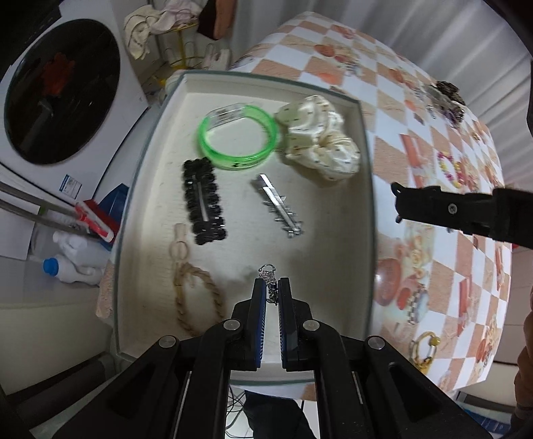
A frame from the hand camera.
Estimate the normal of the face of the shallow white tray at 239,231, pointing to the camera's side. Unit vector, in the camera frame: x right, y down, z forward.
x=0.13, y=-0.24, z=-0.96
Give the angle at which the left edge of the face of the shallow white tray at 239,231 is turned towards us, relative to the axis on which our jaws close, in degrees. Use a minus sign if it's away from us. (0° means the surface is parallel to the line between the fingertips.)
8
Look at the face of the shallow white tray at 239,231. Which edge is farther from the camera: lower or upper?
upper
